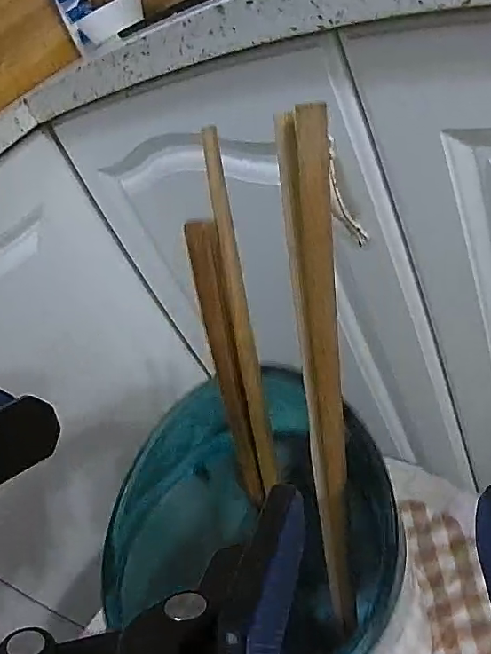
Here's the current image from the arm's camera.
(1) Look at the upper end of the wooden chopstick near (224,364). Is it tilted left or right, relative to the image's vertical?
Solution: Left
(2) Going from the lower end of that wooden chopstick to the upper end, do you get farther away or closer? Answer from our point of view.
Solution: Closer
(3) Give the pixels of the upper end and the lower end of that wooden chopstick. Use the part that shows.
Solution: (197,220) and (259,507)
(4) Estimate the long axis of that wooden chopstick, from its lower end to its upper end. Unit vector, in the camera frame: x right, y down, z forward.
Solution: (-0.18, -0.93, -0.33)
